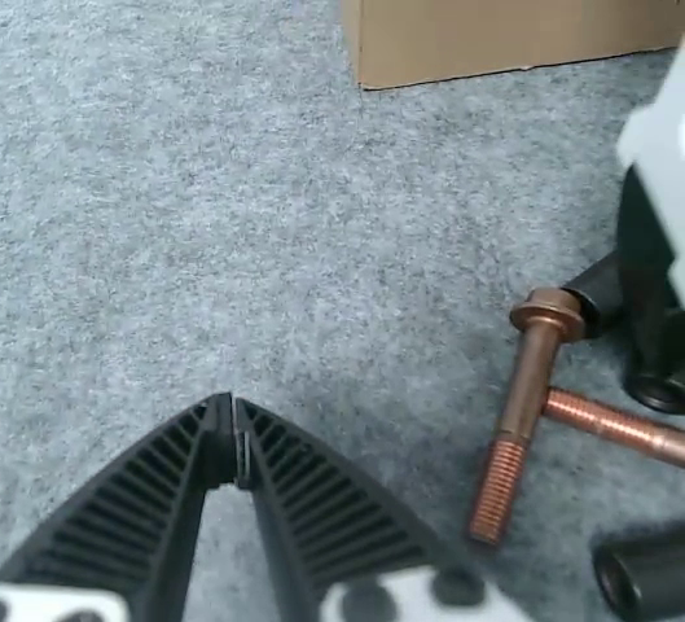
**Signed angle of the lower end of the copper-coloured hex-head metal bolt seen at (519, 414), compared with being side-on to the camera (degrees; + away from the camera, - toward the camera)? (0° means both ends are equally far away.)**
-19

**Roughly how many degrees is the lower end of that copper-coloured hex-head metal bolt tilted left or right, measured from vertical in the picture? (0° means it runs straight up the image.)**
17° left

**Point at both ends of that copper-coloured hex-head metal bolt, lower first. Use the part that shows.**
(482, 542) and (557, 289)

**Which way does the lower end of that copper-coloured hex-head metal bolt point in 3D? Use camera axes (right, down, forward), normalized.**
[-0.37, 0.85, -0.37]

